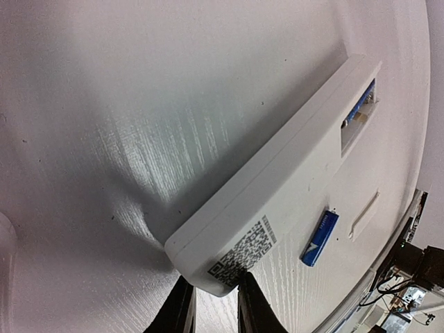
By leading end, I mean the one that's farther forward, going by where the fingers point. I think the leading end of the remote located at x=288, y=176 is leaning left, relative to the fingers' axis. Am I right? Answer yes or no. no
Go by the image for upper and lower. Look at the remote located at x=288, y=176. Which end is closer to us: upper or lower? lower
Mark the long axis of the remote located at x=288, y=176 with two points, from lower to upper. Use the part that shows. x=188, y=281 and x=376, y=59
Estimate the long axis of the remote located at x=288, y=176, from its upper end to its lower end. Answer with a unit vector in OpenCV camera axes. [-0.69, 0.68, -0.25]
